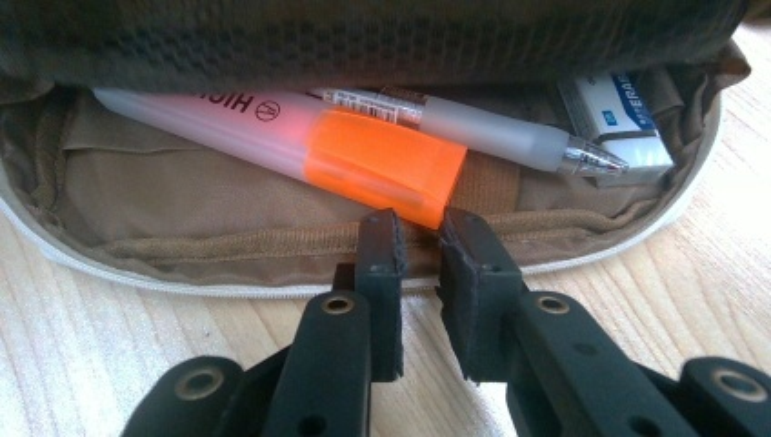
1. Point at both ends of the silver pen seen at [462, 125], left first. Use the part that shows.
[312, 83] and [625, 172]
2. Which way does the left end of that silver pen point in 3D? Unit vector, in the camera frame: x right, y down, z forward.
[-0.95, -0.29, 0.09]
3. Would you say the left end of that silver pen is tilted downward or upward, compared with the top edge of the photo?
up
